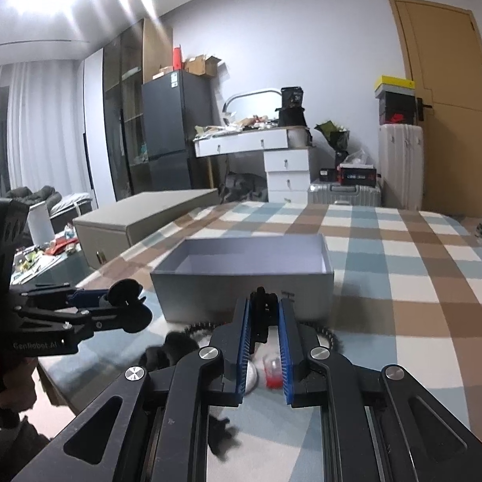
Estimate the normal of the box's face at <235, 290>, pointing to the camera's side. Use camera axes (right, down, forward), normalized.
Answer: x=-0.24, y=0.37, z=-0.90
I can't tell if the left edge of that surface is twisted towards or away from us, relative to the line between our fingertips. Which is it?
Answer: Away from us.
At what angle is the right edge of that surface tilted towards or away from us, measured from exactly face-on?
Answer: 18° towards us.
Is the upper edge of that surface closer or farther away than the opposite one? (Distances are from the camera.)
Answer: Closer.
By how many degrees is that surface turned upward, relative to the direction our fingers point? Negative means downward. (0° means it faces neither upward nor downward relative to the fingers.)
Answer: -7
